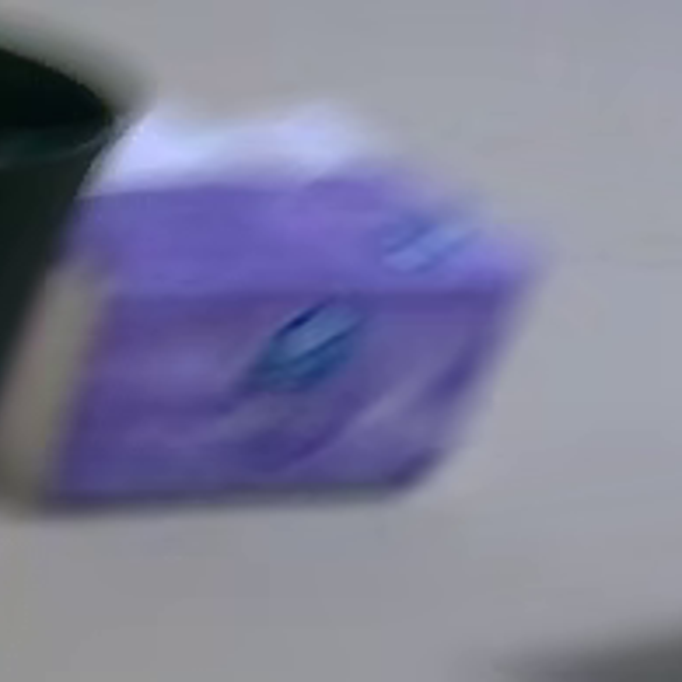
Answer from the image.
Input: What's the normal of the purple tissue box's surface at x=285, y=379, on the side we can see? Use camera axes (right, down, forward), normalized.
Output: [0.58, 0.41, -0.70]
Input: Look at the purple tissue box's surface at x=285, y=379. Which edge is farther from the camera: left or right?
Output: Right.
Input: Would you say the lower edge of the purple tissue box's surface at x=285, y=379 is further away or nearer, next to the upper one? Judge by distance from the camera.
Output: Further away.
